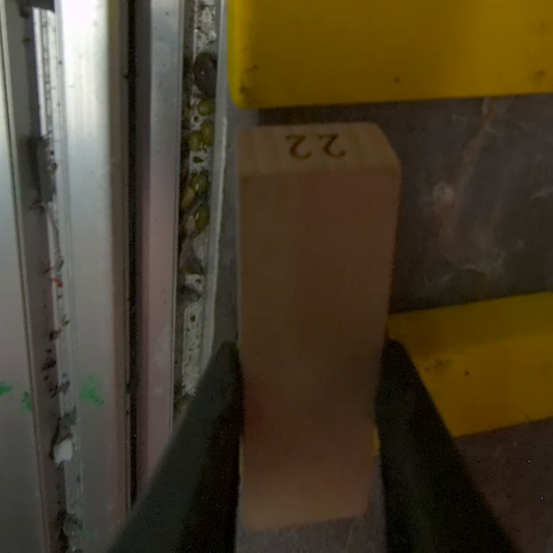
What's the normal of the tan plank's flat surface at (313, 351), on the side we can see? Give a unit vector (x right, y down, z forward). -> (0.11, 0.59, -0.80)
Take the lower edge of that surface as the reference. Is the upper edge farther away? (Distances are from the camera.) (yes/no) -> No.
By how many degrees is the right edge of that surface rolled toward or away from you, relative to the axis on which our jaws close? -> 9 deg away from me.
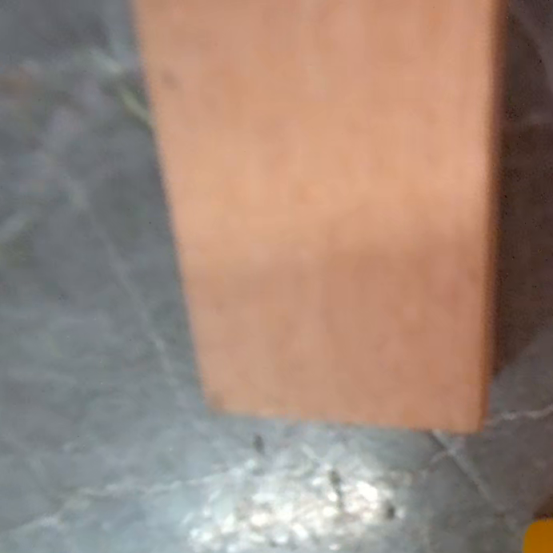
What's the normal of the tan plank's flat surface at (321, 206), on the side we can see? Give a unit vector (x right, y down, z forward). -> (-0.39, 0.15, -0.91)
